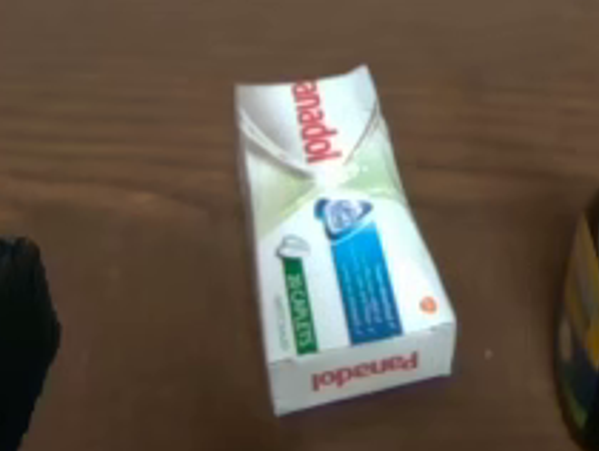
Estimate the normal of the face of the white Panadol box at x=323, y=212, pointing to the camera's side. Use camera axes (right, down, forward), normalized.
x=-0.13, y=-0.66, z=-0.74
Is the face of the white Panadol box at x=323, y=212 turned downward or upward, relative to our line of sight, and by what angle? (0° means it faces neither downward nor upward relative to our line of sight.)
42° up
